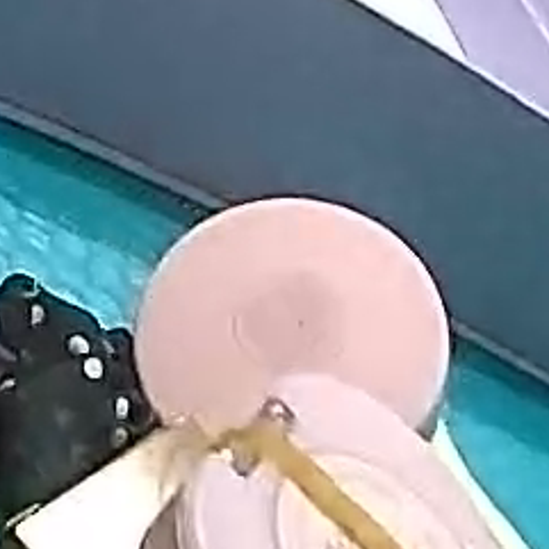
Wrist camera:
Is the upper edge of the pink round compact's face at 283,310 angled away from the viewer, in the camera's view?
yes
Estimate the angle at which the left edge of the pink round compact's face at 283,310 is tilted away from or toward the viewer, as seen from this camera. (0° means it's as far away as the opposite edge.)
3° away from the viewer
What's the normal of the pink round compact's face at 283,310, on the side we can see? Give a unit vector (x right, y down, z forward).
(-0.06, -0.57, -0.82)
